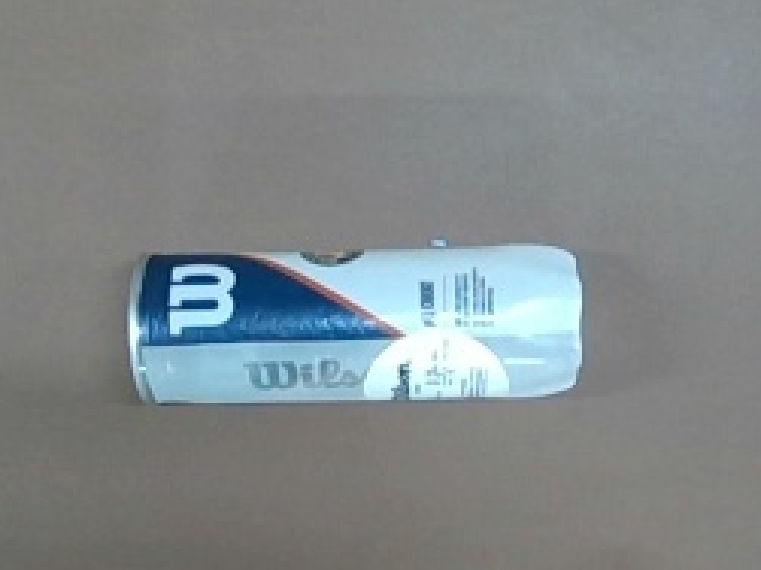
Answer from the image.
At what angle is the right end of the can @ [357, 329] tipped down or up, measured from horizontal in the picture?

Up by 1 degree

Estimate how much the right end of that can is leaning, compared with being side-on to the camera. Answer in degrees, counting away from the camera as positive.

-2

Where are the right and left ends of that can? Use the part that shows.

[580, 325] and [129, 333]

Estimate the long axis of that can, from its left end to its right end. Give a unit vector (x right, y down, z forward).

(1.00, -0.02, -0.02)

